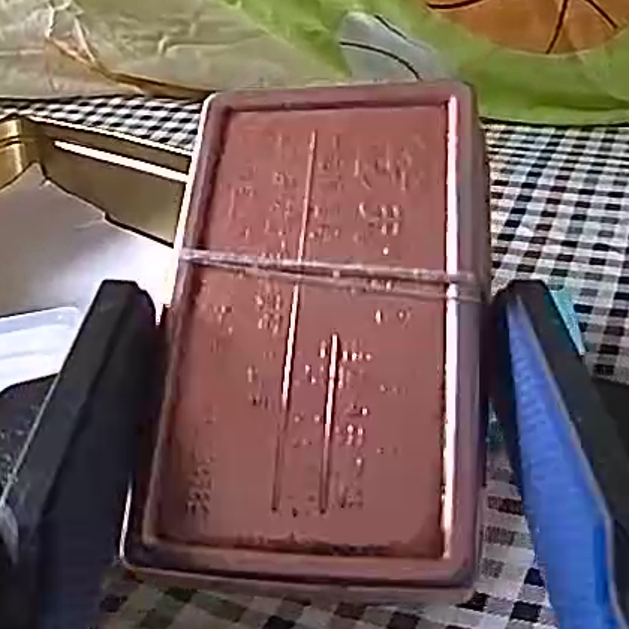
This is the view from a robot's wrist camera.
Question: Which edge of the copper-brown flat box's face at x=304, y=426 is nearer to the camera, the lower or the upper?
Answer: Lower.

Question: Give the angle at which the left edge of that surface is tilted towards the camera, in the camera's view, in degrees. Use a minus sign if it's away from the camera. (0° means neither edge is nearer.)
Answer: -11

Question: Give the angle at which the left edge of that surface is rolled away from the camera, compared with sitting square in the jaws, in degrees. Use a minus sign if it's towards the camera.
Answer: 10

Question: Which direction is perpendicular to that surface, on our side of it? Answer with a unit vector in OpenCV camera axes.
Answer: x=-0.17, y=-0.37, z=-0.91

